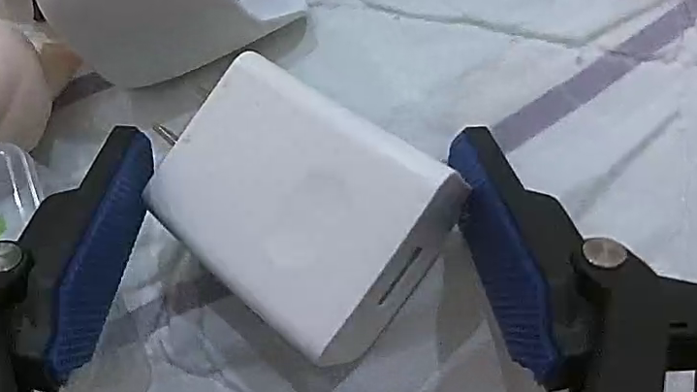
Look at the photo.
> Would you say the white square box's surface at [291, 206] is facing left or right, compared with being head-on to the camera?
Left.
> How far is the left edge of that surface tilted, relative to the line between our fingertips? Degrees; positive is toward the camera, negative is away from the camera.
-20
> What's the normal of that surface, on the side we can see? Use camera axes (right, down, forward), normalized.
(-0.27, -0.19, -0.94)
